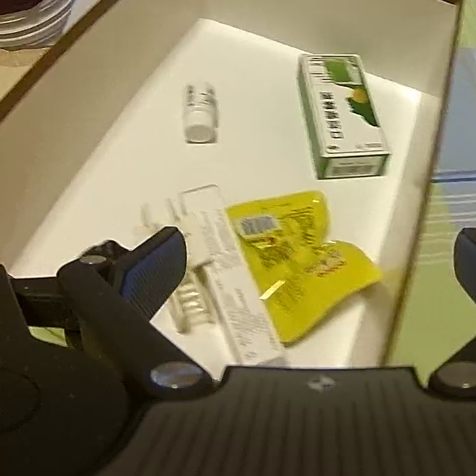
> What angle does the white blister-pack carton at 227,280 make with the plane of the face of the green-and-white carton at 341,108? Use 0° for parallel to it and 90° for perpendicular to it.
0 deg
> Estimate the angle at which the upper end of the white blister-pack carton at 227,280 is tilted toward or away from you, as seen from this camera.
21 deg away
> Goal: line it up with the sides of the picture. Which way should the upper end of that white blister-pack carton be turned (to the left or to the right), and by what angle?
Turn it 21 deg right
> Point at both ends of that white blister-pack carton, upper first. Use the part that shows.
195,188 and 263,370
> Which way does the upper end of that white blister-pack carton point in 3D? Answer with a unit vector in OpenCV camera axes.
x=-0.32, y=-0.85, z=0.41
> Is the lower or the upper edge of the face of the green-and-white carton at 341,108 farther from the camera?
Upper
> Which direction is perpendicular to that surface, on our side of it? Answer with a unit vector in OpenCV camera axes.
x=0.01, y=-0.44, z=-0.90
